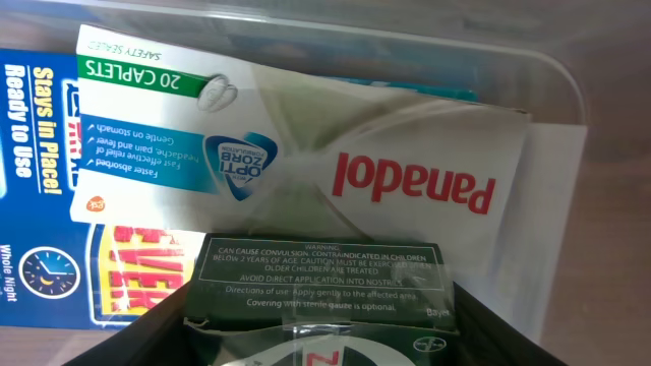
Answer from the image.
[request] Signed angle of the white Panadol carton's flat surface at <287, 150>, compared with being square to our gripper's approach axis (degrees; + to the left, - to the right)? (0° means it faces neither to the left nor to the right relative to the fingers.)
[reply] -2
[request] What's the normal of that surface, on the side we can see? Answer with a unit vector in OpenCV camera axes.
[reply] (0.04, 0.18, -0.98)
